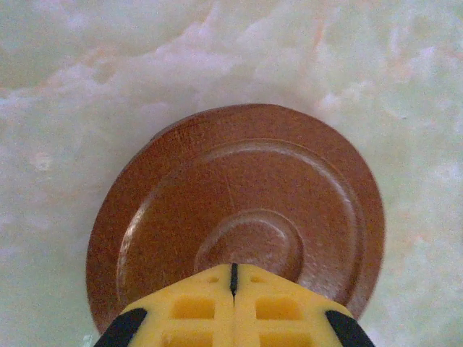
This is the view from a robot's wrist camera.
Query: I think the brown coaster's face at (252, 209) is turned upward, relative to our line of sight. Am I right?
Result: No.
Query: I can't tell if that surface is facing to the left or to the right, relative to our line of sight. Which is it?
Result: Right.
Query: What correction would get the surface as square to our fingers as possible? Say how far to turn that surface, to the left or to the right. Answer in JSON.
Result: {"turn": "left", "degrees": 15}
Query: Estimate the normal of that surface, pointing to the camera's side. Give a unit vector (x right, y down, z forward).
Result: (0.24, 0.22, -0.95)
